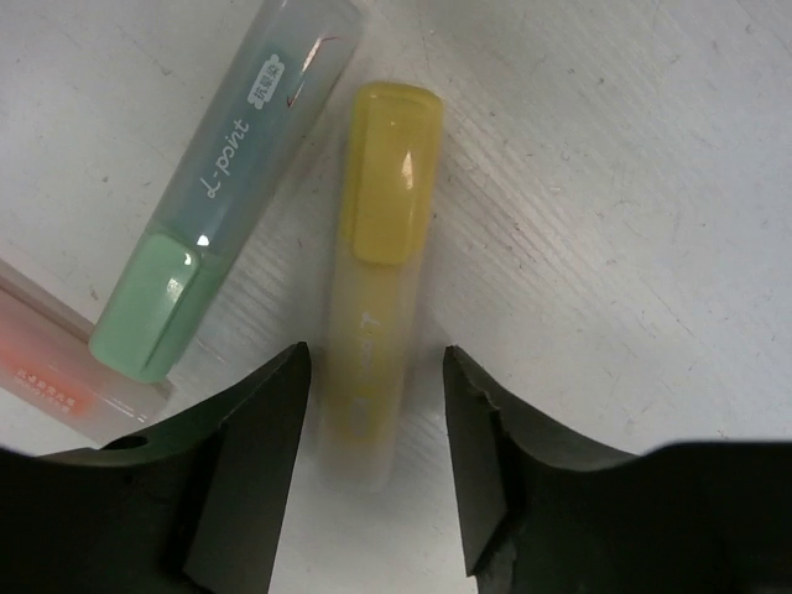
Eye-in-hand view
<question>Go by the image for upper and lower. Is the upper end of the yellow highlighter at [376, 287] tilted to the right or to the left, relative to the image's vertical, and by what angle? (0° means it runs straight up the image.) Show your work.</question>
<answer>Ends: upper [404, 84]; lower [349, 486]
Result: 8 degrees to the right.</answer>
